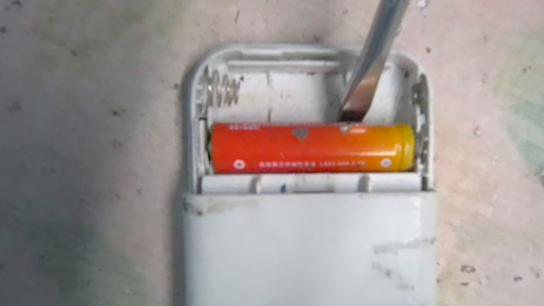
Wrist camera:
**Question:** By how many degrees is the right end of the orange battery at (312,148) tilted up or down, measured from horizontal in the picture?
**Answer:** 1 deg down.

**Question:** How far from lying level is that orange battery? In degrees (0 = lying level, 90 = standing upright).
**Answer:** 0 deg.

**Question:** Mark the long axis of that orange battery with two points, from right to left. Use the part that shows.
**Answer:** (414,151) and (209,146)

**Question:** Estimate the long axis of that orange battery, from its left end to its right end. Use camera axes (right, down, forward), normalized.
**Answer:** (1.00, 0.02, -0.04)

